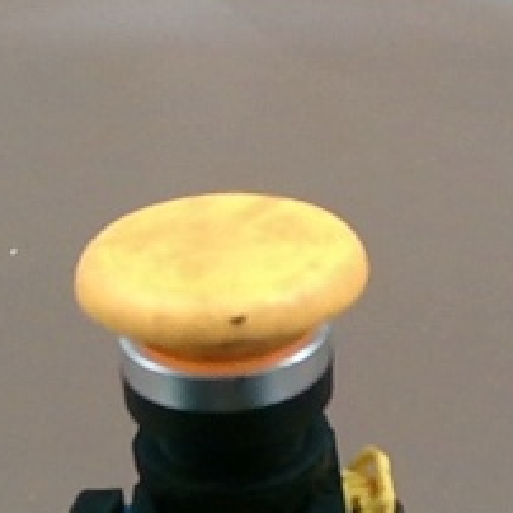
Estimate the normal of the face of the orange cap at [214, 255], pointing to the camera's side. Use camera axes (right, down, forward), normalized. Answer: (-0.03, -0.85, -0.53)
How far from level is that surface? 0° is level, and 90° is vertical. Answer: 2°
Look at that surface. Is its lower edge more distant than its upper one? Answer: nope
